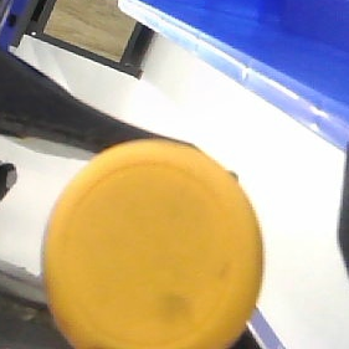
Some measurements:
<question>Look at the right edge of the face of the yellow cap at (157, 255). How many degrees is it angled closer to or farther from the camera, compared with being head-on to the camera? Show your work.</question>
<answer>Normal (right, down, forward): (-0.02, -0.15, -0.99)
Result: 3° closer</answer>
